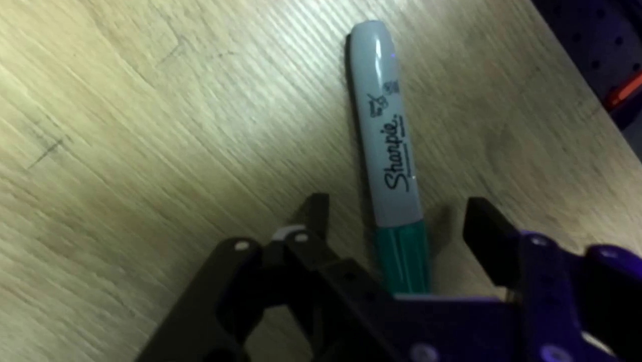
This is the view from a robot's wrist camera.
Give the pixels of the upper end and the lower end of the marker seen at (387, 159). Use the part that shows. (365, 21) and (409, 294)
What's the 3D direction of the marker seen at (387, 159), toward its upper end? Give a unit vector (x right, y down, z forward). (-0.18, -0.98, -0.11)
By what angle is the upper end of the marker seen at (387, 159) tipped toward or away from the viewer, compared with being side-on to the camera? 6 deg toward the viewer
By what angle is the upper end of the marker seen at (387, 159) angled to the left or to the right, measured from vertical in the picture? 9 deg to the left
